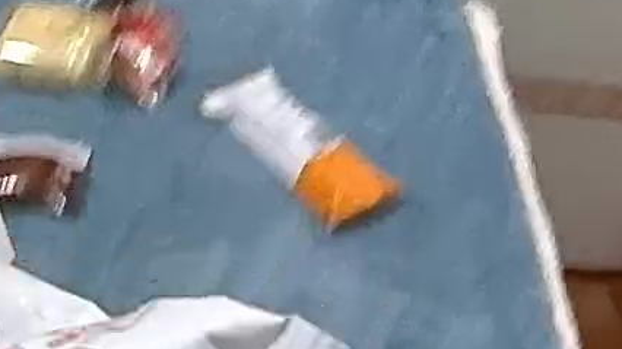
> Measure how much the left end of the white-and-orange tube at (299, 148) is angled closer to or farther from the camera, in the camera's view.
35° farther.
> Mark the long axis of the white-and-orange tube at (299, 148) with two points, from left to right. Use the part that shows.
(219, 77) and (377, 221)
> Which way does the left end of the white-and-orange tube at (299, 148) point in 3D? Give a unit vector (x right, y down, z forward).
(-0.62, -0.57, 0.54)
